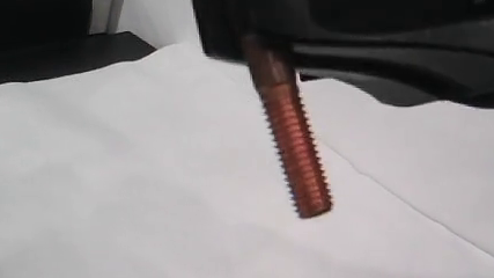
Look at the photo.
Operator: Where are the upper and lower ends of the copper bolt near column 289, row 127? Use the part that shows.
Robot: column 260, row 31 and column 316, row 216
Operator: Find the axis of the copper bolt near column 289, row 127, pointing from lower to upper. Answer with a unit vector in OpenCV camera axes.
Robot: x=-0.29, y=-0.95, z=0.05
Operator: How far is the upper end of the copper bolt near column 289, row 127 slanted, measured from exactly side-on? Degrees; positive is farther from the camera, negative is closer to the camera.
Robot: 3
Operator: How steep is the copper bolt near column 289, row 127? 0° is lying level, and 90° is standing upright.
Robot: 39 degrees
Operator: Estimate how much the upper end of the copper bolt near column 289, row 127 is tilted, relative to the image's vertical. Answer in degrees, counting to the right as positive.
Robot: -17
